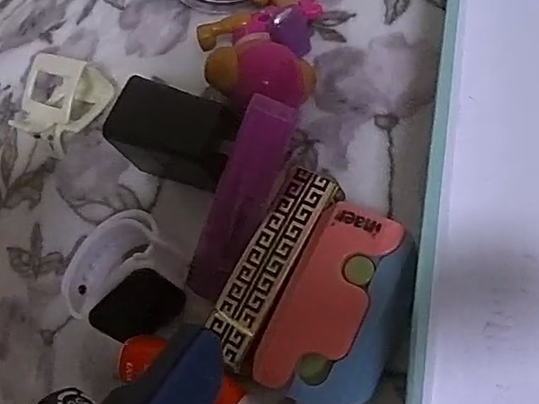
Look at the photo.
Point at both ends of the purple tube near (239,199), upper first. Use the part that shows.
(279,102) and (204,297)
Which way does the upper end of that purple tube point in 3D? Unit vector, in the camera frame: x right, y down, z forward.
(0.37, -0.91, -0.20)
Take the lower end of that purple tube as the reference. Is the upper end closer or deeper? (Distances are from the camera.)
closer
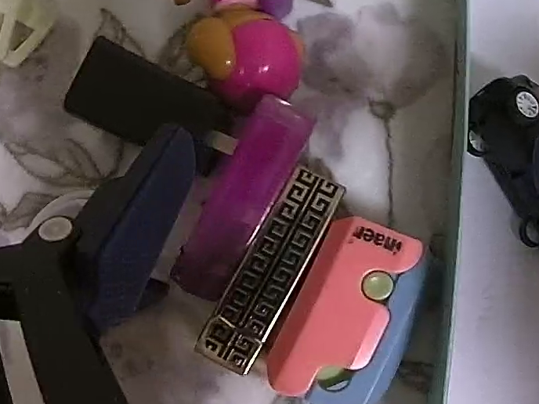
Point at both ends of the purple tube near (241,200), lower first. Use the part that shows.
(191,293) and (292,105)
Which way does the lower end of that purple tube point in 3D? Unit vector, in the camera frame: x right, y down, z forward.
(-0.45, 0.82, 0.36)
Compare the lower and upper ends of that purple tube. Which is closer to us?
upper
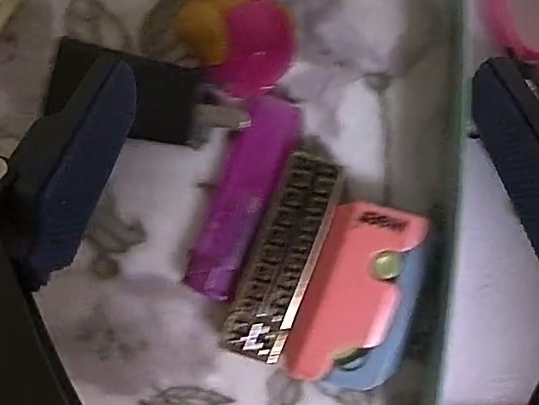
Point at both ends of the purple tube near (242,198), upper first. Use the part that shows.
(282,99) and (201,294)
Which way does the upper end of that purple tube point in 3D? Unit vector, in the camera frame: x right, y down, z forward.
(0.36, -0.93, -0.04)
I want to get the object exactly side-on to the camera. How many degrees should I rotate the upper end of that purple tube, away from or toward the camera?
turn it 3 degrees away from the camera
